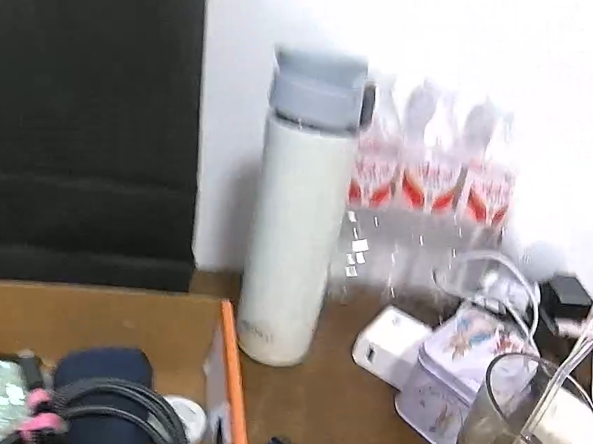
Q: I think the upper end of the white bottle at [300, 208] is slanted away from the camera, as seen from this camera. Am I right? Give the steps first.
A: Ends: upper [324, 52]; lower [266, 363]
Axis, lower to upper (right, down, forward): [0.18, -0.89, -0.41]
Result: no
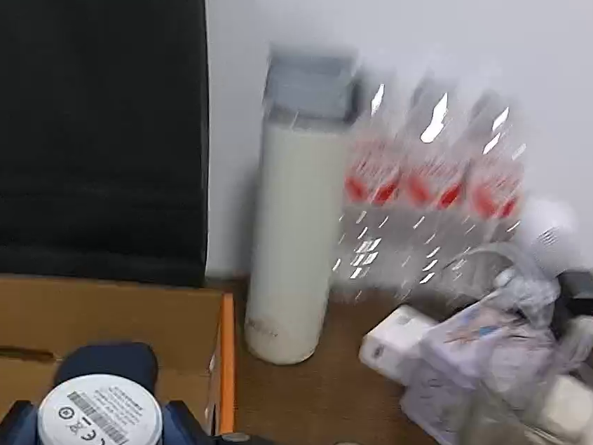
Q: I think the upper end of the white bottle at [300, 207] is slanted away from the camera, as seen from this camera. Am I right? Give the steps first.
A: Ends: upper [313, 50]; lower [274, 364]
Axis, lower to upper (right, down, forward): [0.13, -0.92, -0.37]
Result: no
